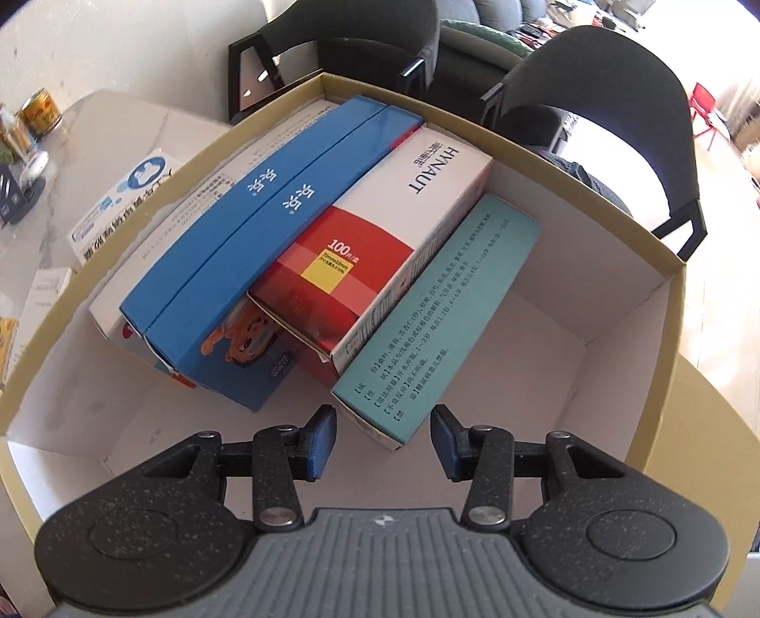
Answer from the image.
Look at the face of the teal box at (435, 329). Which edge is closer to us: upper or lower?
lower

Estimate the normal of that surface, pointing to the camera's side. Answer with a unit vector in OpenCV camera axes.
x=0.01, y=-0.42, z=-0.91

